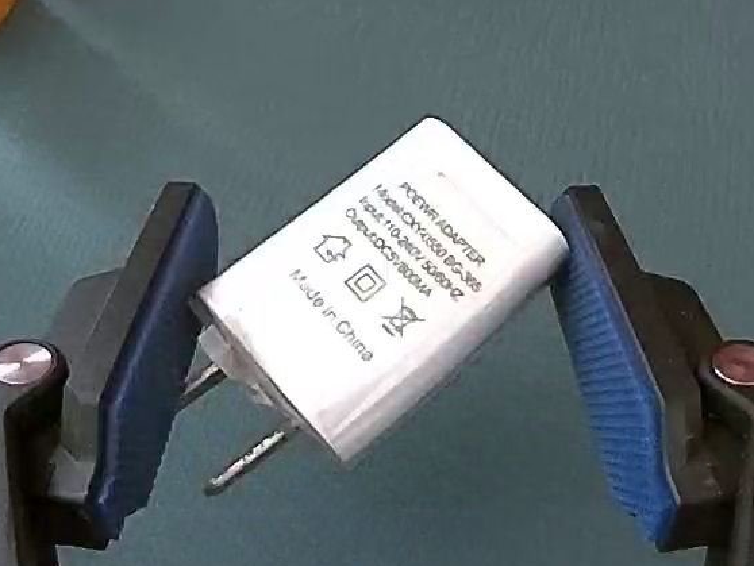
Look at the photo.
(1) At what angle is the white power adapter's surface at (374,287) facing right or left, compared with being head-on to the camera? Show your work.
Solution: Normal (right, down, forward): x=0.04, y=-0.29, z=-0.96
Result: right by 2 degrees
